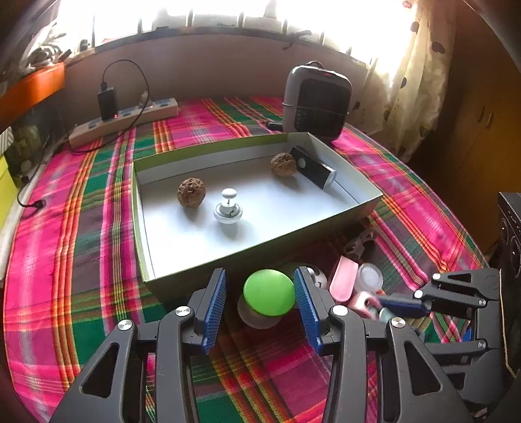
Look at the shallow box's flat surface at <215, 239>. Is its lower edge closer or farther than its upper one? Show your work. Normal (right, down, forward): (0.14, -0.68, -0.72)
Result: closer
